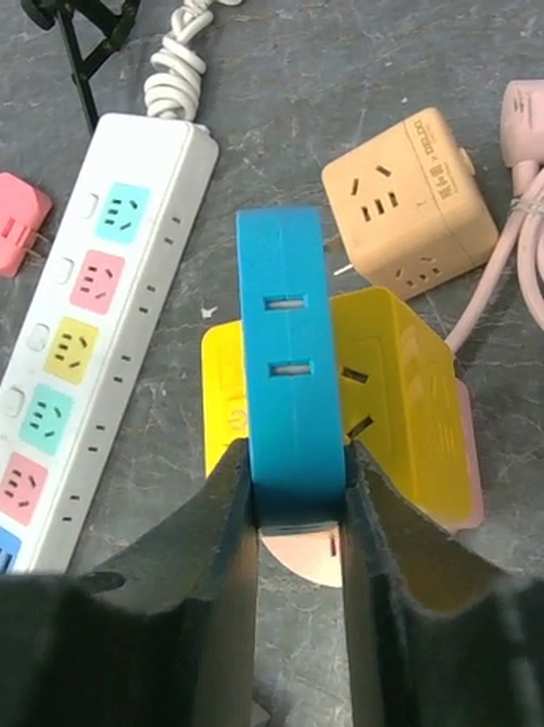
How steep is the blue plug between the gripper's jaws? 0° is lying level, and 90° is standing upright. 2 deg
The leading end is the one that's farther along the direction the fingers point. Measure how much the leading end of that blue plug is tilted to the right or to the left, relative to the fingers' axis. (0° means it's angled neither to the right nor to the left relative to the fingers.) To the left by 5 deg
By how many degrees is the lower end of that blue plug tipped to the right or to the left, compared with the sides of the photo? To the right by 4 deg
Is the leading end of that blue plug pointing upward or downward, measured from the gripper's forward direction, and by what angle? Upward by 26 deg
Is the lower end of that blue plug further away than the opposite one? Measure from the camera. Nope
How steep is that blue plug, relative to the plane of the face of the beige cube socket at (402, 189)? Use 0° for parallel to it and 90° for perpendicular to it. 0 deg
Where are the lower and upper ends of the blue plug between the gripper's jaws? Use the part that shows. (303, 530) and (279, 207)
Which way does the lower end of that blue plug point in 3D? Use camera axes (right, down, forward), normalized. x=0.06, y=0.97, z=-0.24
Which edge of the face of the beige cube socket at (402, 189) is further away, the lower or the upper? The upper edge
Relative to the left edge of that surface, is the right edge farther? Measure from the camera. Nope
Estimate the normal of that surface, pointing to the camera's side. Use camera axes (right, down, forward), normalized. x=-0.52, y=-0.18, z=-0.84
